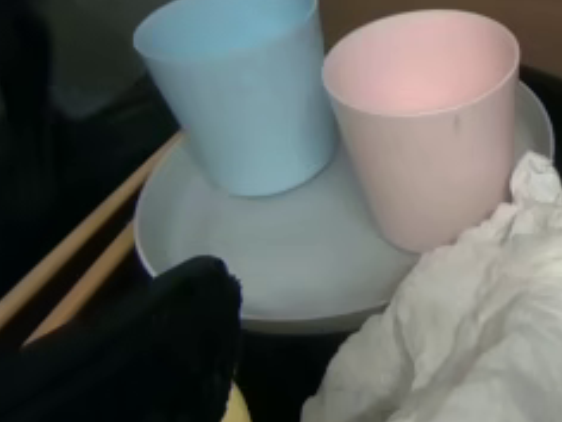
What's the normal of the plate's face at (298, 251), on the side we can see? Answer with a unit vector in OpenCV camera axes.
x=-0.24, y=-0.74, z=-0.62
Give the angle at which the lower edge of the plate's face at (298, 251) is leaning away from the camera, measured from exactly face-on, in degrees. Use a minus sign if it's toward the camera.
-47
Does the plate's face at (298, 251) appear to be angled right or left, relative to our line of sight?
Left
